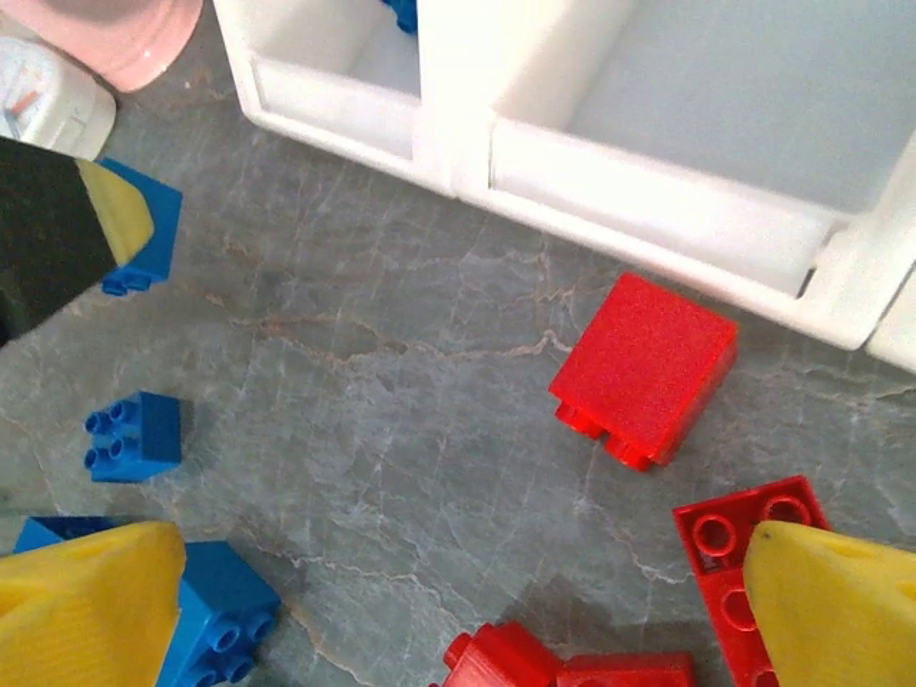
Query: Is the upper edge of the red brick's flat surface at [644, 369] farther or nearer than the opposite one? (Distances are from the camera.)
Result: farther
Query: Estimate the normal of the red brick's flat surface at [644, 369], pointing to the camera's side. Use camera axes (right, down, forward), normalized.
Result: (-0.43, -0.26, -0.86)
